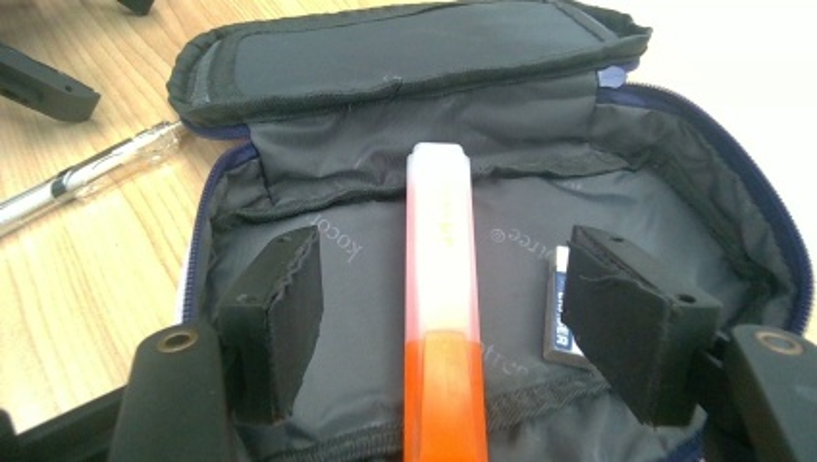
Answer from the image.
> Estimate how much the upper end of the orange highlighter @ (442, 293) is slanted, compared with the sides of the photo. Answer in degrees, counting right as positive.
-2
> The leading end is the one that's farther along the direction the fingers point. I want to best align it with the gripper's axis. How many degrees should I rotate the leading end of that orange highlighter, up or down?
turn it down by 44°
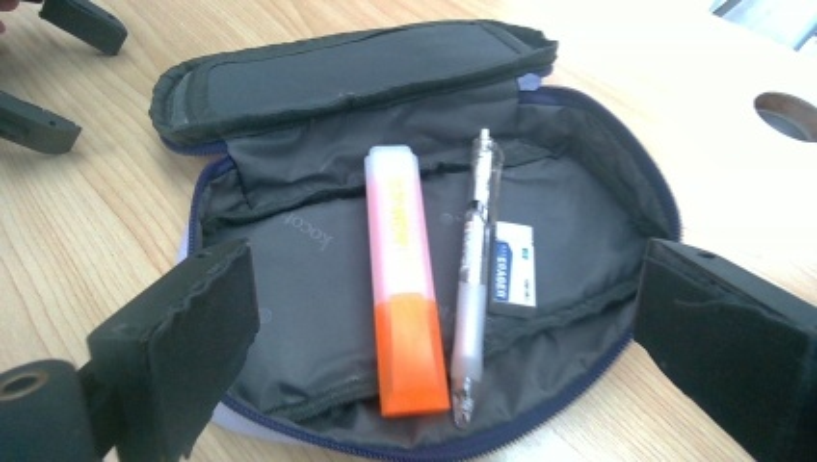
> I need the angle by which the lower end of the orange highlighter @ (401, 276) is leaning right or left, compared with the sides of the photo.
right by 6°
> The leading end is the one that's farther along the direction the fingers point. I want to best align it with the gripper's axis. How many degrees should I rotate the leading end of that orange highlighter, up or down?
turn it down by 41°
